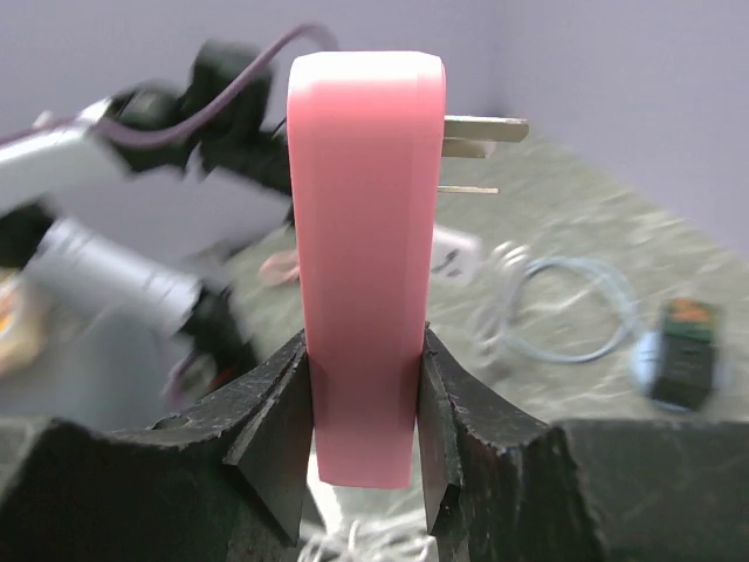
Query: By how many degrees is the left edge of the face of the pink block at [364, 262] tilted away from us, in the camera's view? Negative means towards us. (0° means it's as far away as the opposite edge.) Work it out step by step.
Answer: Normal (right, down, forward): x=-0.03, y=0.58, z=-0.81
Result: 4
